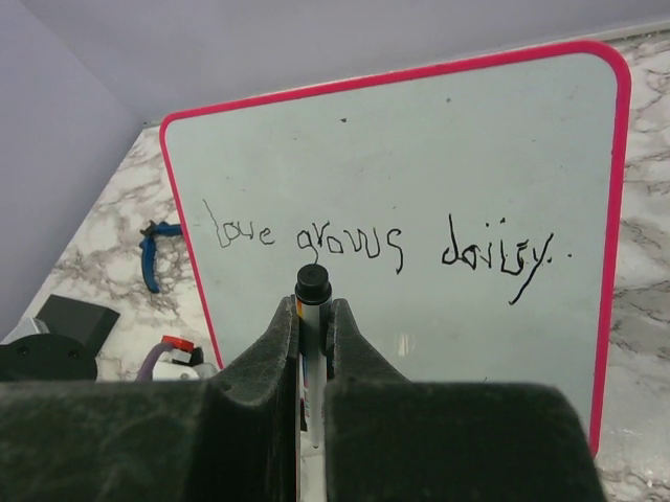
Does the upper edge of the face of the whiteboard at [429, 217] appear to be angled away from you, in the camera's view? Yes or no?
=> No
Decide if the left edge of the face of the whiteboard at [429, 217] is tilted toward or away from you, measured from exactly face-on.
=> Away
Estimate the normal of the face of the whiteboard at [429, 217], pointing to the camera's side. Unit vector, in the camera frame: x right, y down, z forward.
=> x=-0.48, y=0.34, z=-0.81
